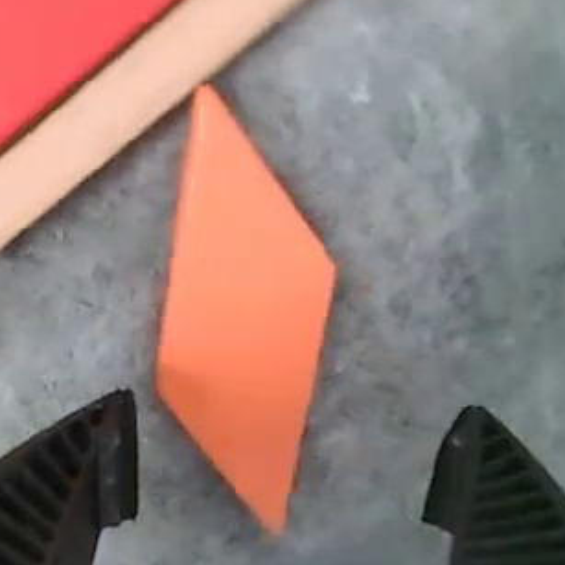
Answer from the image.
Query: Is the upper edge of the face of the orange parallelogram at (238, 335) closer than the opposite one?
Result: Yep.
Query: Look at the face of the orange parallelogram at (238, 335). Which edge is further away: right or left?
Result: Right.
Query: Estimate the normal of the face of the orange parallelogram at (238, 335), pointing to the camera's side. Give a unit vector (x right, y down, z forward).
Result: (0.23, 0.25, -0.94)
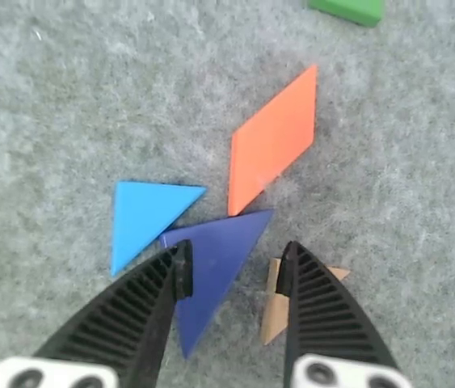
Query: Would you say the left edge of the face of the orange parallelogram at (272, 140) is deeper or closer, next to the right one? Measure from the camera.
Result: Closer.
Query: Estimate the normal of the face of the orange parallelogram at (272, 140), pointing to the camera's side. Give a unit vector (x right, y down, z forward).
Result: (0.26, -0.05, -0.96)
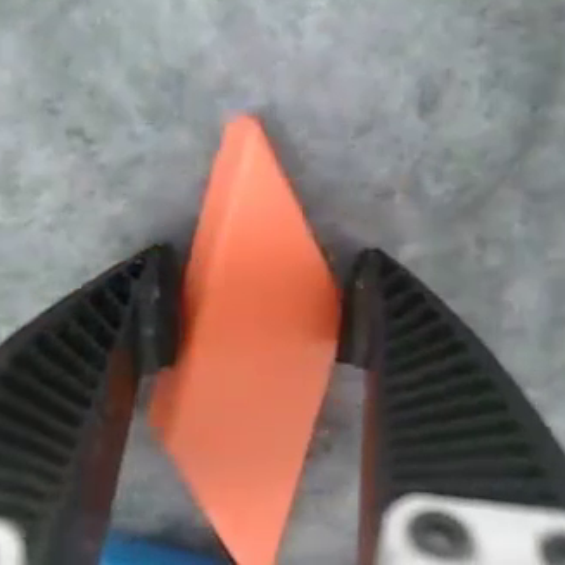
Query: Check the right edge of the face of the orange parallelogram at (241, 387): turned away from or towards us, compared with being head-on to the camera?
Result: Away.
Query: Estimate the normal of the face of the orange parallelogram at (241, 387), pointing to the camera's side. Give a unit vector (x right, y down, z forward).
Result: (0.29, 0.35, -0.89)
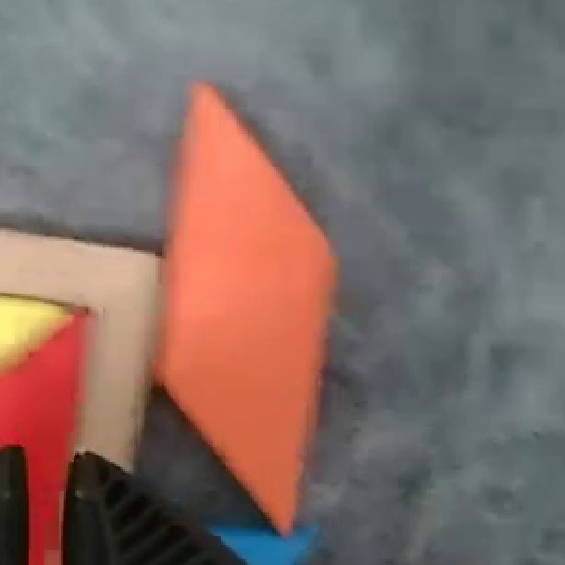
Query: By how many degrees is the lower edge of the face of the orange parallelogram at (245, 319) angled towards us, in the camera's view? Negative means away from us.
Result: -2
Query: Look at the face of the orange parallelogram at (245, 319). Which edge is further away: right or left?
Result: Right.
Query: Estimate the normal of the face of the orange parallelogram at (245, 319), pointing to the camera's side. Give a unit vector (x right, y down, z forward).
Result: (0.28, 0.00, -0.96)
